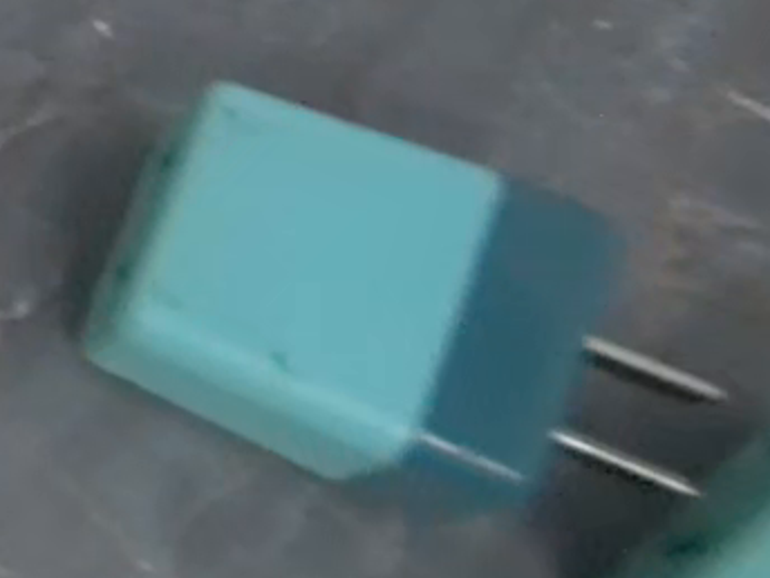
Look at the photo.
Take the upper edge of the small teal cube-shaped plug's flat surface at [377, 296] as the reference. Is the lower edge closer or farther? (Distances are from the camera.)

Closer.

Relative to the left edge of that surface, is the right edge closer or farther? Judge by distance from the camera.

Farther.

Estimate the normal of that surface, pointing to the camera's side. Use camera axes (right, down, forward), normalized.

[0.34, -0.25, -0.91]

